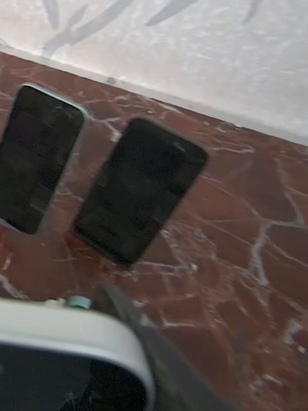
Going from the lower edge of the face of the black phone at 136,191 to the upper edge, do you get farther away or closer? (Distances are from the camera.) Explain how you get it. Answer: Normal (right, down, forward): x=-0.10, y=0.50, z=-0.86
Result: closer
